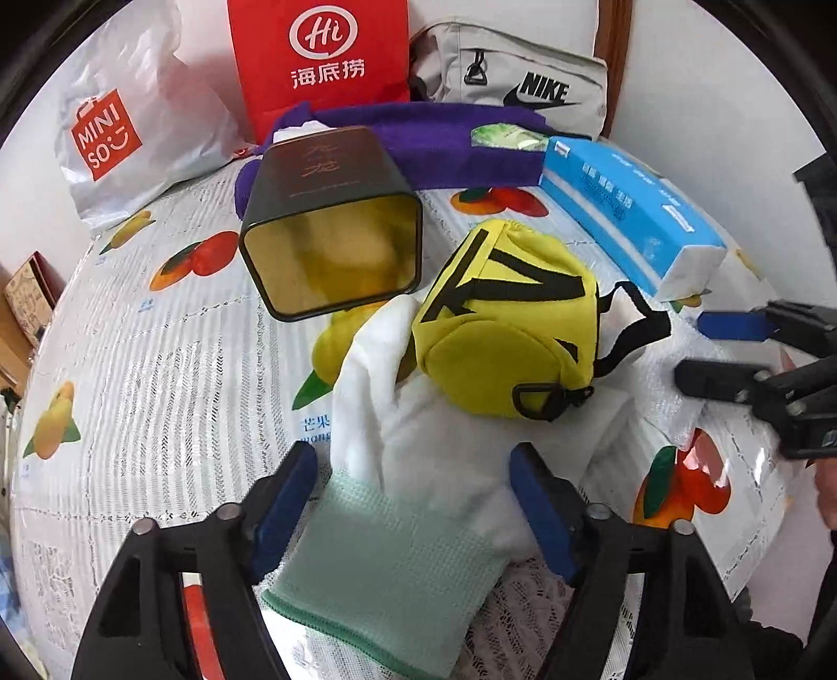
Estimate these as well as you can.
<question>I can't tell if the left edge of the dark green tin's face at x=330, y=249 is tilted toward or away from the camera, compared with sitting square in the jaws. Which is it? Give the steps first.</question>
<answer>Normal (right, down, forward): x=0.28, y=0.78, z=-0.57
Line between the fingertips: x=1.00, y=0.01, z=0.03
Result: toward the camera</answer>
